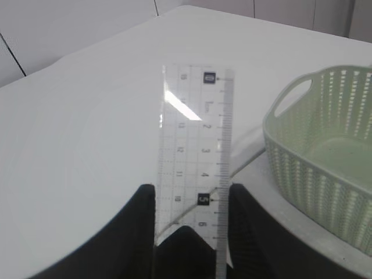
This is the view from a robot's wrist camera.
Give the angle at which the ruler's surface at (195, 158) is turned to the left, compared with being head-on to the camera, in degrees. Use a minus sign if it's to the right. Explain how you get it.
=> Normal (right, down, forward): x=-0.04, y=0.10, z=-0.99
Result: 1
